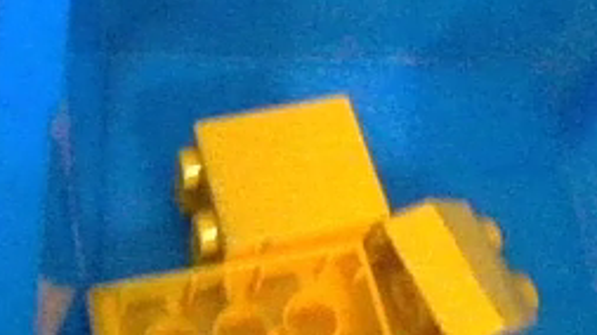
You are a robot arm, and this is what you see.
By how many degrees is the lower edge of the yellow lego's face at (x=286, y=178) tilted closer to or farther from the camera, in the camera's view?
closer to the camera by 21 deg
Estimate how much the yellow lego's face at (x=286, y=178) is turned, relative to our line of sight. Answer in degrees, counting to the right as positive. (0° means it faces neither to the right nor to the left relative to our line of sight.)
9
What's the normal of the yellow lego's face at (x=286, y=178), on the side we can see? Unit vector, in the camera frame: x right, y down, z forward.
[0.16, -0.37, -0.91]
